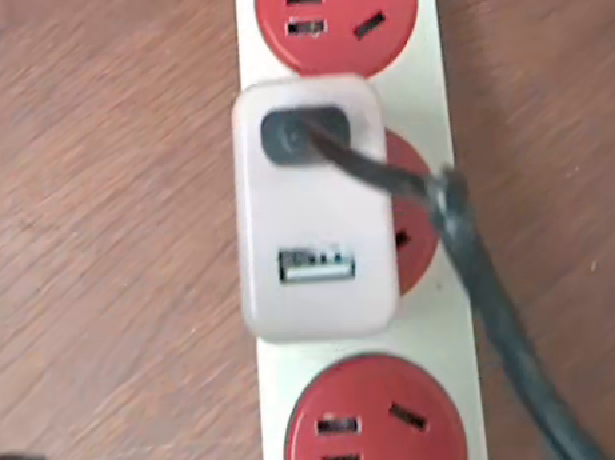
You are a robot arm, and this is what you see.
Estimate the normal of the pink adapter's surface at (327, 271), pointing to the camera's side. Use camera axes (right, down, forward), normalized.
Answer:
x=0.01, y=0.14, z=-0.99
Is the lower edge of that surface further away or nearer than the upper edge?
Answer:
further away
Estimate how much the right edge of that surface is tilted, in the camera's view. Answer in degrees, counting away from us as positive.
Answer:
2
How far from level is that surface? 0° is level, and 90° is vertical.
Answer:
9 degrees
